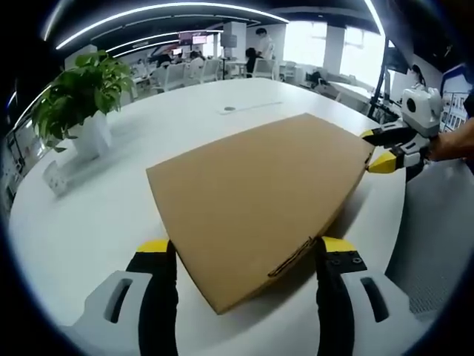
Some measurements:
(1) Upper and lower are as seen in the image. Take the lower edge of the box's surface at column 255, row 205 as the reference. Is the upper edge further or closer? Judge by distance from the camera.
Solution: Further.
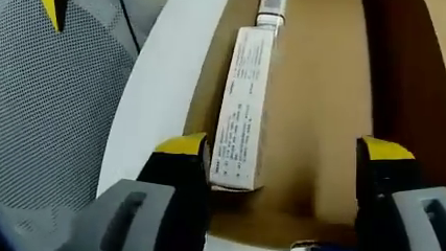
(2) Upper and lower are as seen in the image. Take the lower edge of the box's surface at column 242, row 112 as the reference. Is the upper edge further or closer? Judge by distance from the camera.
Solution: Further.
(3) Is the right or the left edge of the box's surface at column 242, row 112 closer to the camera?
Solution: The right edge.
